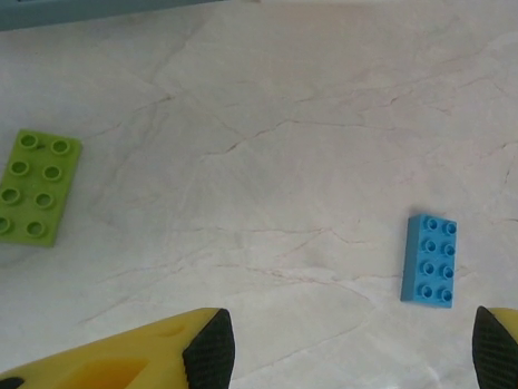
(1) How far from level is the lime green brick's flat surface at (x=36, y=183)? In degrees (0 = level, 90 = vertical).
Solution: 1 degree
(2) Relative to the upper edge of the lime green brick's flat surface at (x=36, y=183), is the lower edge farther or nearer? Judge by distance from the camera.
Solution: nearer
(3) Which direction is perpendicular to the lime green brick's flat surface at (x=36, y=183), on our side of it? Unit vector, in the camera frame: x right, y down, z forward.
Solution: [0.16, -0.21, -0.97]
